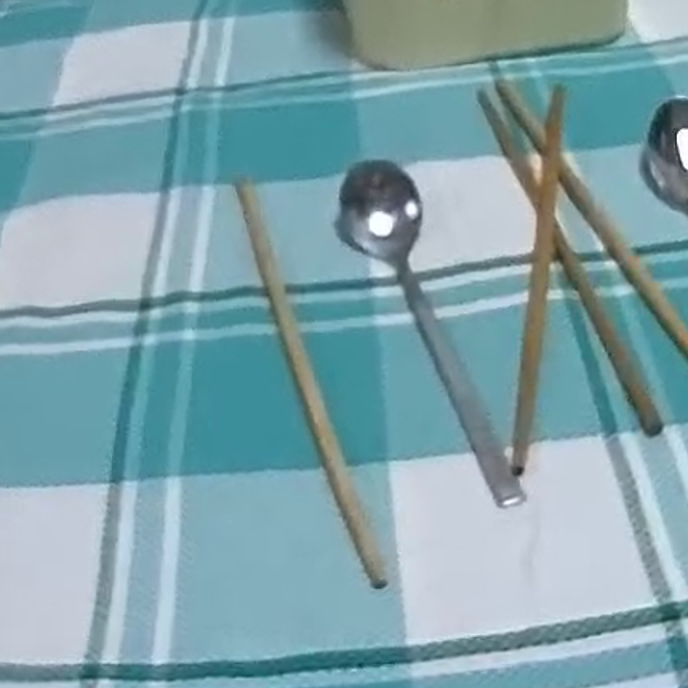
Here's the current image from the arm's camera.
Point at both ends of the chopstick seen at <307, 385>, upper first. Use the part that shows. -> <239, 179> and <379, 589>
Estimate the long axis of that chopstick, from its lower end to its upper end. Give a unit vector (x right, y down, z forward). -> [-0.26, -0.66, 0.70]
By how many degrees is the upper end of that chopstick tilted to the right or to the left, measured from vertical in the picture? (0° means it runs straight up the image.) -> To the left by 19 deg
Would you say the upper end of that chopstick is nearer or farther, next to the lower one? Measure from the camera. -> Farther
